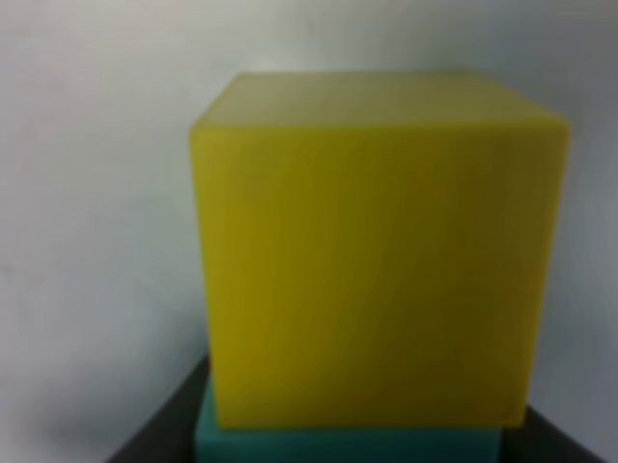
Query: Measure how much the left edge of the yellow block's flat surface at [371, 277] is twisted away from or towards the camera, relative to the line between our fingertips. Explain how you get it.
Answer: Normal (right, down, forward): (0.00, 0.40, -0.92)
Line between the fingertips: (1.00, -0.01, 0.00)
Result: 0°
